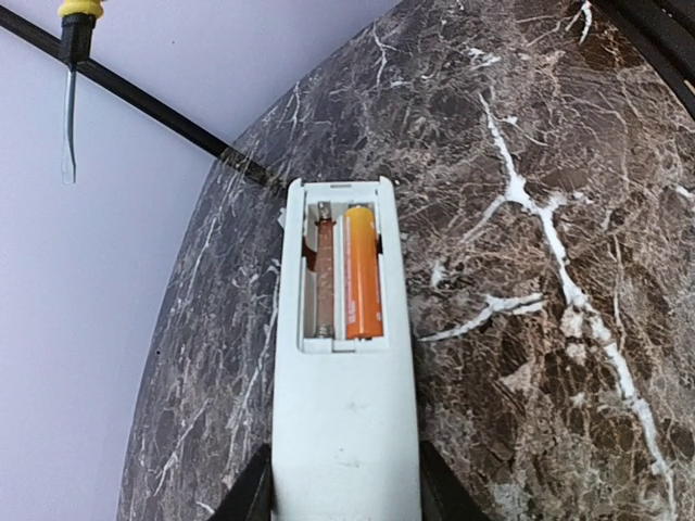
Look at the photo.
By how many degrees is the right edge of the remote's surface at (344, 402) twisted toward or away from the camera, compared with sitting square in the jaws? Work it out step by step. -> Normal (right, down, forward): [-0.03, -0.55, -0.84]
Line between the fingertips: [1.00, -0.02, 0.01]
Result: toward by 1 degree
